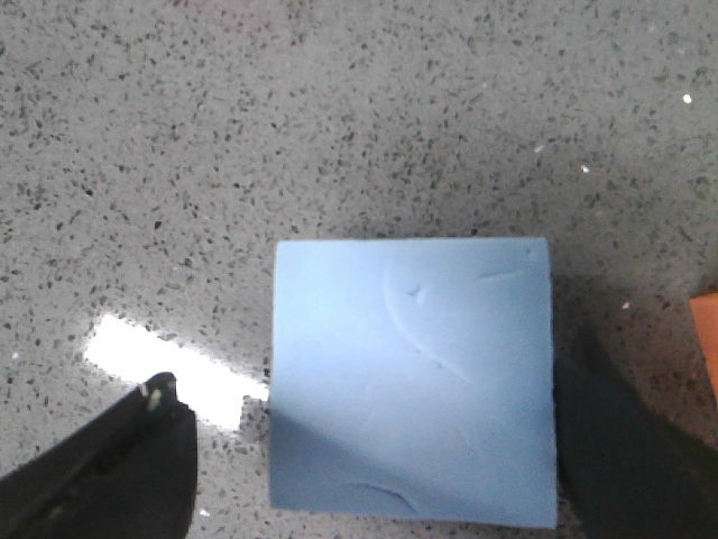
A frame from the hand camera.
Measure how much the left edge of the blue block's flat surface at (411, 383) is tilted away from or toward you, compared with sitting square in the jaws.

2° away from me

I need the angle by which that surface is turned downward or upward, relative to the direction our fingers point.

27° upward

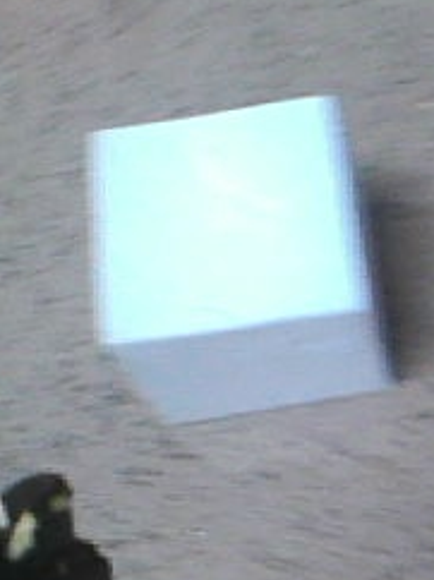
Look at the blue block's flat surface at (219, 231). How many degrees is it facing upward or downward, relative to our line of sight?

27° upward

